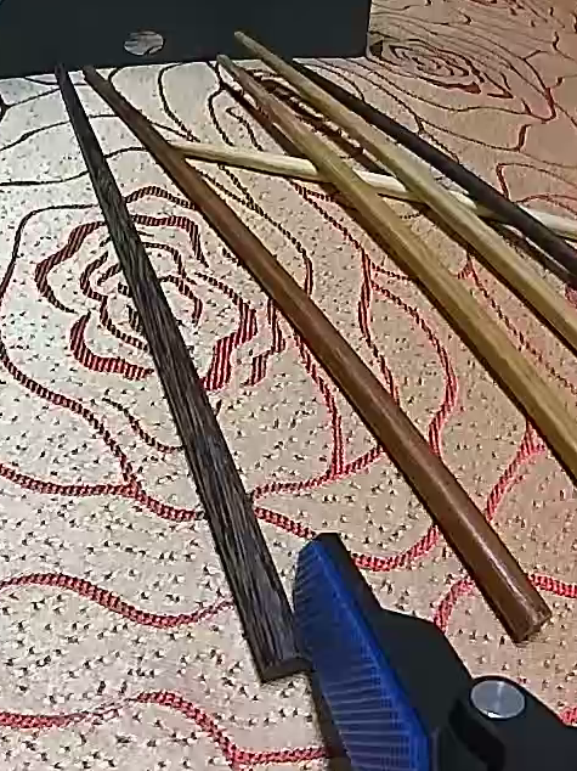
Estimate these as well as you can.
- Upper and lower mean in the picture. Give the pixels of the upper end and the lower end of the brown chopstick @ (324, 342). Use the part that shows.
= (86, 69) and (536, 632)
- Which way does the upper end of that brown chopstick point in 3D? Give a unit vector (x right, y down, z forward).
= [-0.48, -0.67, 0.57]
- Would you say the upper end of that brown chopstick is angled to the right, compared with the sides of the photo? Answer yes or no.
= No
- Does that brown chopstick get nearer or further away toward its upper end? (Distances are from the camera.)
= Further away
